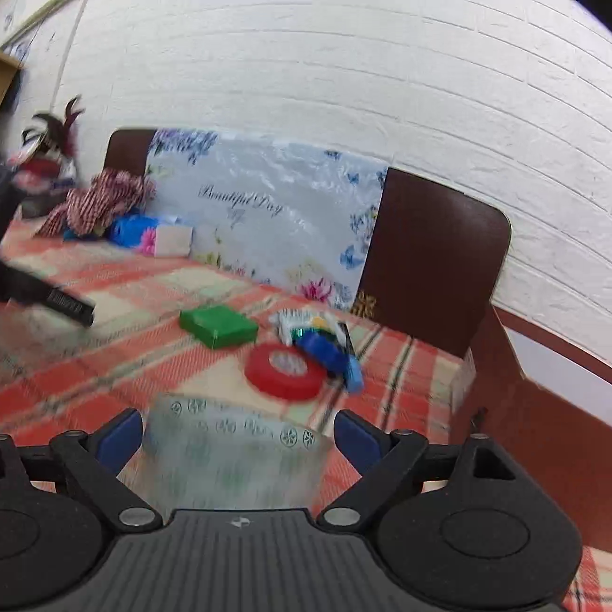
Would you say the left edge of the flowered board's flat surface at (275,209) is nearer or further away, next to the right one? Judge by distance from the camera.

further away

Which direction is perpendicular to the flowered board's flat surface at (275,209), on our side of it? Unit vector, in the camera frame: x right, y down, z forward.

(-0.31, 0.16, -0.94)

